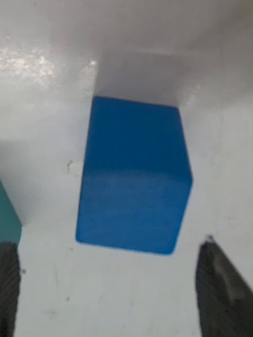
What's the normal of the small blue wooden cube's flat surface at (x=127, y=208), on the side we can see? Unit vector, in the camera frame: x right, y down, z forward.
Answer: [-0.02, 0.67, -0.74]
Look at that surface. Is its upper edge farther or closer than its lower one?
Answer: closer
